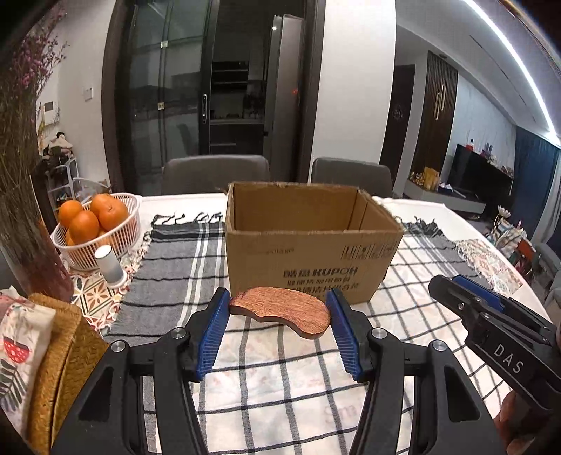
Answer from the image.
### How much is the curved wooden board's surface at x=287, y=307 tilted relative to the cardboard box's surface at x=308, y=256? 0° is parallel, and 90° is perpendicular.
76°

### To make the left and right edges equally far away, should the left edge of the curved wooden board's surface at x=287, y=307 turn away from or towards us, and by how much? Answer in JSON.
{"turn": "away", "degrees": 2}

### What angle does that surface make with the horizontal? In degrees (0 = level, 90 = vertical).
16°

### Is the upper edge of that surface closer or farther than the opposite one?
Farther

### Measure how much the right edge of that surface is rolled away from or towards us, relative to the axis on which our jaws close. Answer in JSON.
{"direction": "towards", "degrees": 1}

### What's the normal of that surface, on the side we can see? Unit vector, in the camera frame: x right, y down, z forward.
x=0.01, y=-0.68, z=-0.73

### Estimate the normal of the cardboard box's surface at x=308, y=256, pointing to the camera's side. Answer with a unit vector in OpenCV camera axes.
x=0.14, y=0.54, z=-0.83

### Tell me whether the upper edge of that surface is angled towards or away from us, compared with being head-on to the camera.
Towards

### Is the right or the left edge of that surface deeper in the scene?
The right edge

